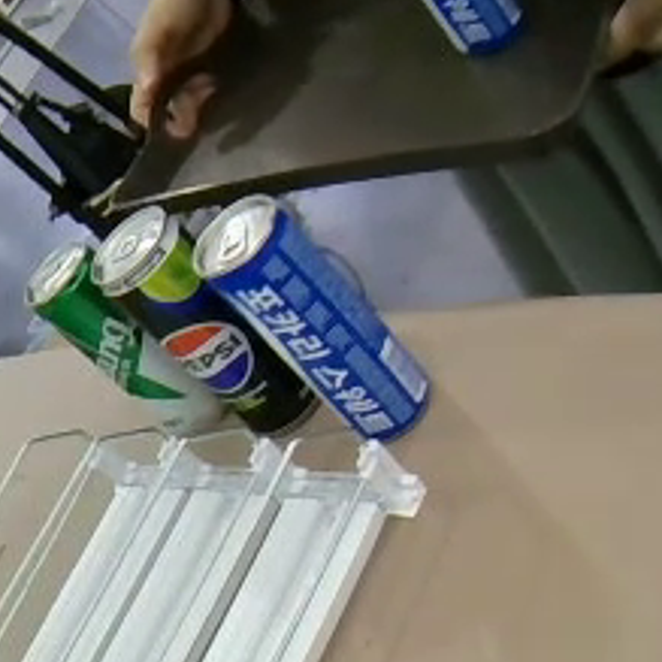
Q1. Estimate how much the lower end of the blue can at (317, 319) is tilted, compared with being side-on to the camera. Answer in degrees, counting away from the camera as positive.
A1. 28

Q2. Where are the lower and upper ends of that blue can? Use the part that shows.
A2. (411, 426) and (217, 217)

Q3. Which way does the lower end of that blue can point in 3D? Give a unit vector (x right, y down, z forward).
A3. x=0.60, y=0.65, z=0.48

